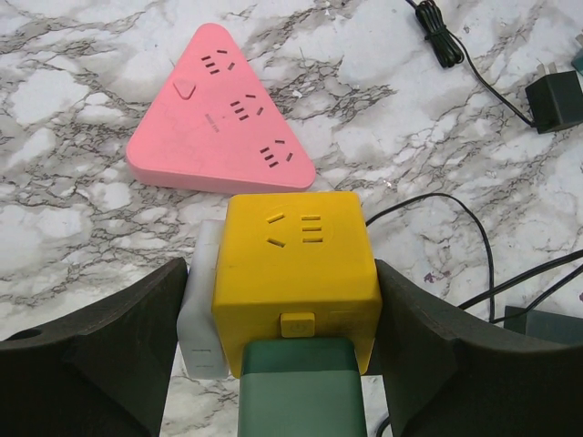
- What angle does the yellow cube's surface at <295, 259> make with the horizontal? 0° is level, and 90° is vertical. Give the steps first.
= Normal (right, down, forward): [-0.03, -0.75, -0.66]
Up: [0.13, -0.14, -0.98]
Result: 41 deg.
